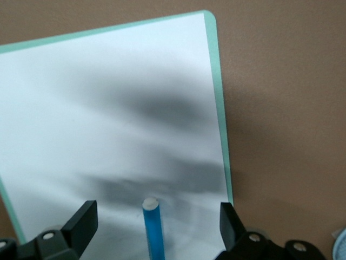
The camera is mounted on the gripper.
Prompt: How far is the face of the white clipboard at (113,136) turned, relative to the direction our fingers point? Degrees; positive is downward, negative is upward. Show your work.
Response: Normal (right, down, forward): x=-0.02, y=0.24, z=-0.97
Fingers: x=0.00, y=-0.11, z=0.99
Result: 7

